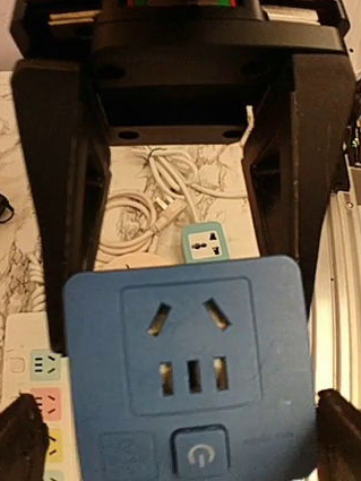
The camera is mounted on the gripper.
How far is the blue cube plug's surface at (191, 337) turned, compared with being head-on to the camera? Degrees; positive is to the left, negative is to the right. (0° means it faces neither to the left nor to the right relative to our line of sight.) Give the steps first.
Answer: Normal (right, down, forward): (0.04, -0.22, -0.98)
Result: -4
